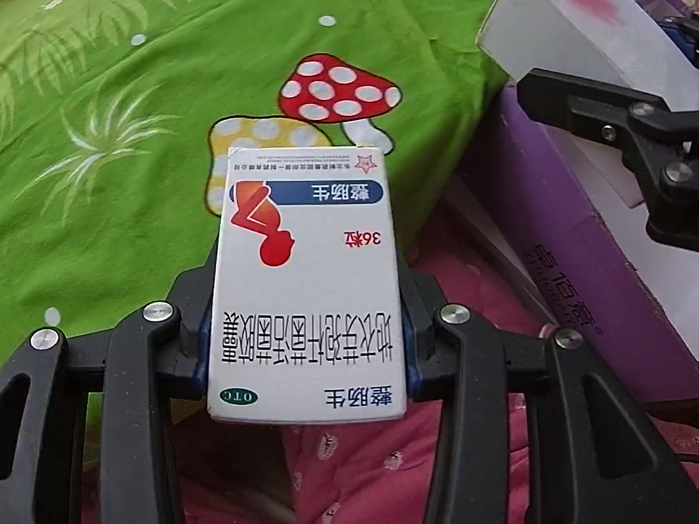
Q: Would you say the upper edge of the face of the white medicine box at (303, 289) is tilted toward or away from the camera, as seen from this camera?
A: Away
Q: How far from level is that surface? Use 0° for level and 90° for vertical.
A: 4°
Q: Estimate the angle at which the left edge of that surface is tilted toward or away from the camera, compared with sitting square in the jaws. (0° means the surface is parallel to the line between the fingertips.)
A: Away by 2°
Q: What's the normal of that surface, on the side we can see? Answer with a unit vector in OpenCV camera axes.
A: (0.09, -0.30, -0.95)
